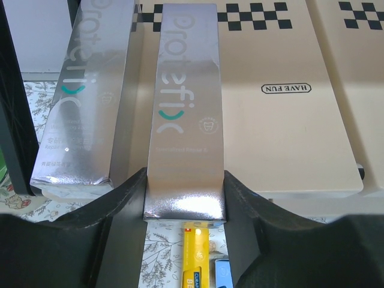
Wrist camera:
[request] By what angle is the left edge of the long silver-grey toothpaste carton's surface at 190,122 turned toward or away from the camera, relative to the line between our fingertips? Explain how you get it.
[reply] Normal (right, down, forward): (-0.01, -0.43, -0.90)
Line between the fingertips: (1.00, 0.00, 0.02)
Result: 1 degree away from the camera
